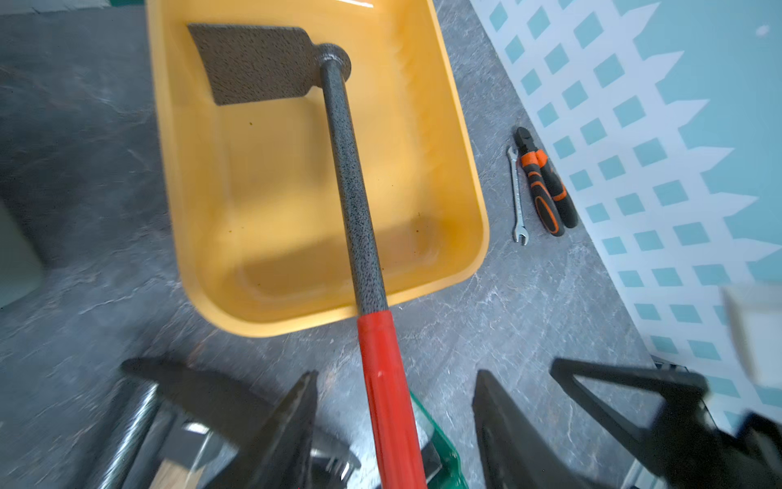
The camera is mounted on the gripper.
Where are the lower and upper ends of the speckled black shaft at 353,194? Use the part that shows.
375,312 and 328,58
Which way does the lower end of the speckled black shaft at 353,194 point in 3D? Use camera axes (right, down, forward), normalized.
[0.22, 0.93, -0.28]
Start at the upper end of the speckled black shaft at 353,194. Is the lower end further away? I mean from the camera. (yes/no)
No
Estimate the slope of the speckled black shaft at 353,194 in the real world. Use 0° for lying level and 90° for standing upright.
10°
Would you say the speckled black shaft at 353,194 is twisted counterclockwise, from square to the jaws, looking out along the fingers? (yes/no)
Yes
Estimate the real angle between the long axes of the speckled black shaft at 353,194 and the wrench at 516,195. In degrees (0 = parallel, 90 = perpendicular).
13°
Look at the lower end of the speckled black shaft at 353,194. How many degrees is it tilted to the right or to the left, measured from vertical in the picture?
To the right by 10°
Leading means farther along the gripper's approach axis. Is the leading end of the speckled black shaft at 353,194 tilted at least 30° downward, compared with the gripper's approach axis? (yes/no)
No
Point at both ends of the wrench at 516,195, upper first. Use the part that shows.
511,144 and 521,245
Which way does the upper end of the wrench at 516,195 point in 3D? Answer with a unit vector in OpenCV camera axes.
[0.00, -0.98, 0.20]
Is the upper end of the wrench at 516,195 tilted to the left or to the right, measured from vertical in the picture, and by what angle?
To the left by 6°
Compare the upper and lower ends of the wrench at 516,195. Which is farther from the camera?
The upper end
